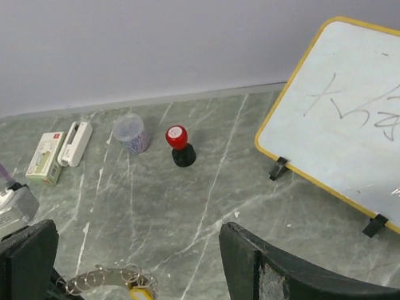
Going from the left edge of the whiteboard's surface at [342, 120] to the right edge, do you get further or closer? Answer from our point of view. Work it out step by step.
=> Normal (right, down, forward): (-0.52, -0.11, -0.85)
Result: Closer.
